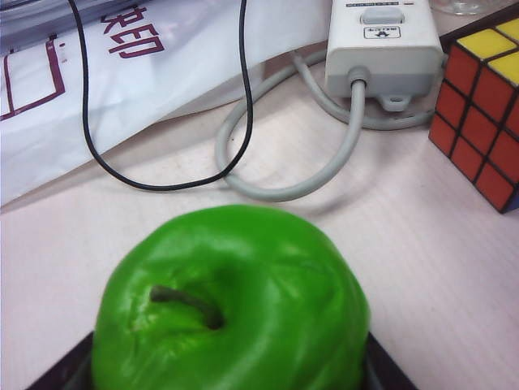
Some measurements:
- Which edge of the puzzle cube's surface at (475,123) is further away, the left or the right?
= left
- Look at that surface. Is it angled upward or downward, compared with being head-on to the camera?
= down
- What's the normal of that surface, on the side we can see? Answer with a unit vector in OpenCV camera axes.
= [-0.94, 0.34, -0.09]
